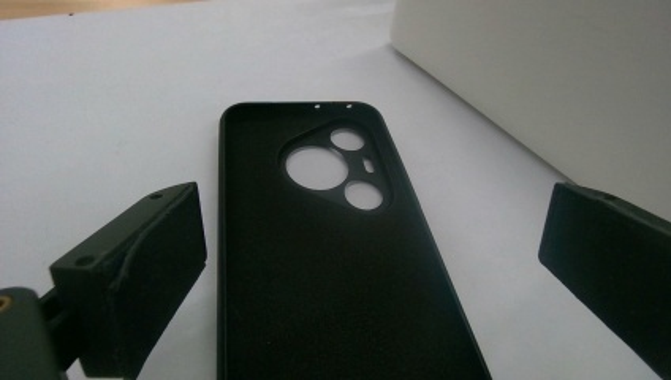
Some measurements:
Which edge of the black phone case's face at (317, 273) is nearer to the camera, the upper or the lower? lower
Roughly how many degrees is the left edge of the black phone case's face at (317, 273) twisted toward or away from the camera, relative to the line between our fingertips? toward by 7°
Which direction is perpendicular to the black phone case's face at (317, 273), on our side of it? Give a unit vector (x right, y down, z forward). x=0.12, y=-0.63, z=-0.77
